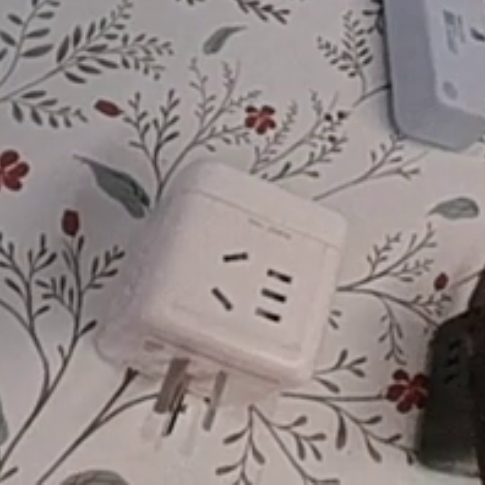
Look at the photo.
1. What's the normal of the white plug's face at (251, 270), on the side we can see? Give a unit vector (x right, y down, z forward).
(0.35, -0.31, -0.89)
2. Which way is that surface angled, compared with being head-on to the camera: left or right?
right
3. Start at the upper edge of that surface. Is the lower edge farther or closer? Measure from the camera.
closer
